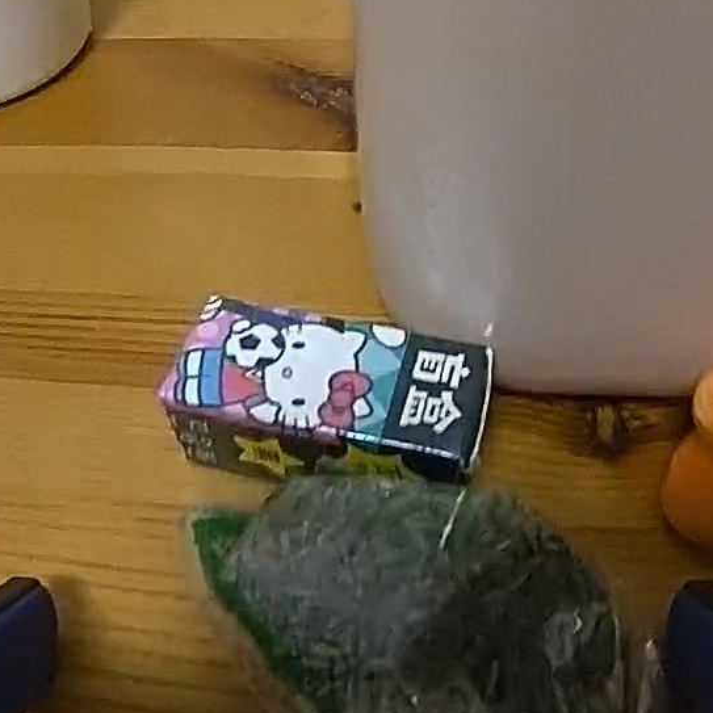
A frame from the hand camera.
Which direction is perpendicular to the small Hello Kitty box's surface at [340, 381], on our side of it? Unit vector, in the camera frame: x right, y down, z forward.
x=-0.02, y=-0.59, z=-0.80
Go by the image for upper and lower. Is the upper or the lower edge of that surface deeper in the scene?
upper
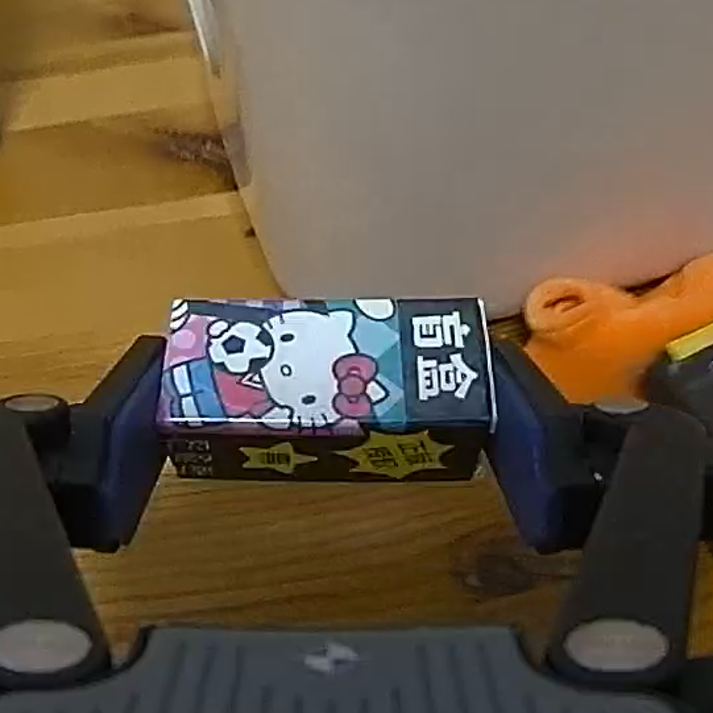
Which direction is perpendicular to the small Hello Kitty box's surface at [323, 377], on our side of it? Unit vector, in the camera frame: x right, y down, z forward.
x=0.06, y=-0.50, z=-0.86
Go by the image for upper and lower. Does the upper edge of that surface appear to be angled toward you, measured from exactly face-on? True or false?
false
